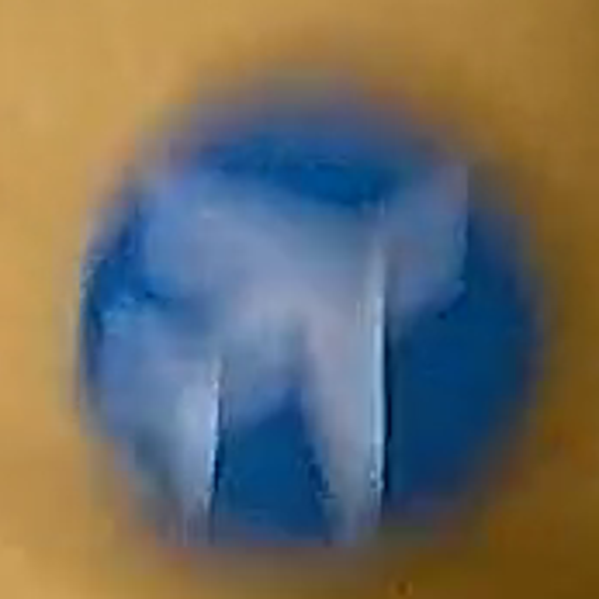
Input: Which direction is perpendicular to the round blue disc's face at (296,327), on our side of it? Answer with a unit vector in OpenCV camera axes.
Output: (0.15, -0.32, -0.93)
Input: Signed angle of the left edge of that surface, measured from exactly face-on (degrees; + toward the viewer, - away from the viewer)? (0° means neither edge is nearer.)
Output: 9
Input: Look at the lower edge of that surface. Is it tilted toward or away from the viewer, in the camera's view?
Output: Toward
